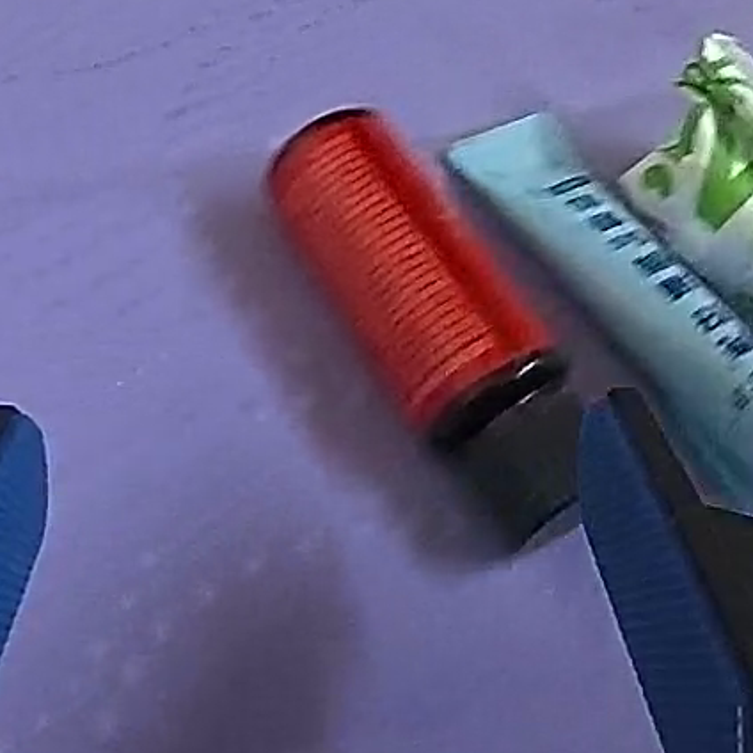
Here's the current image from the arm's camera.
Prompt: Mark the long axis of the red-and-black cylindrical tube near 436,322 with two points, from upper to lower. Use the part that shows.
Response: 307,125 and 564,517

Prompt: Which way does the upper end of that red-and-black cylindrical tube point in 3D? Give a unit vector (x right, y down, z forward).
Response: (-0.50, -0.81, 0.32)

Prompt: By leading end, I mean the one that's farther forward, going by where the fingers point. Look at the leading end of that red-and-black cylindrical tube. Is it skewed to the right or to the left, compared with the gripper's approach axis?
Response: to the left

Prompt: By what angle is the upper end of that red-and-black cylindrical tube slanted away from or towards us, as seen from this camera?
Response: 20 deg away from us

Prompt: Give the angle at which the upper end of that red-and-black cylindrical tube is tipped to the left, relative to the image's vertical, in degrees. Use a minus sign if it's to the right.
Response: 33

